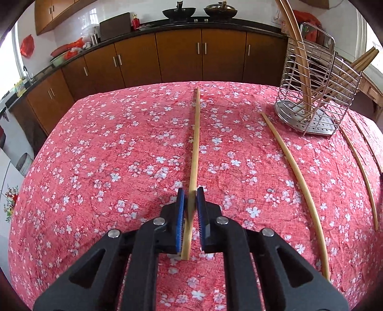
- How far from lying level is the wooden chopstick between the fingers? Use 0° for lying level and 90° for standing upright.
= 0°
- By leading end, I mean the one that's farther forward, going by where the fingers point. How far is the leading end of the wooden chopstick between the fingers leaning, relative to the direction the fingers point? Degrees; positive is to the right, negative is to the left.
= 5
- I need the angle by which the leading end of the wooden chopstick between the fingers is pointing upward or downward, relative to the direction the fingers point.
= up by 36°
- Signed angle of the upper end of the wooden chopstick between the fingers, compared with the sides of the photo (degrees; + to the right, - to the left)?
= 4
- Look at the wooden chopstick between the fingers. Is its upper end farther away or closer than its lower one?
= farther away
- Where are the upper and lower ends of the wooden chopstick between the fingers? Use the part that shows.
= x=199, y=87 and x=186, y=260
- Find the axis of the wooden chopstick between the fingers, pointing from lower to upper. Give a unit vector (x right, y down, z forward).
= [0.07, -0.78, 0.62]
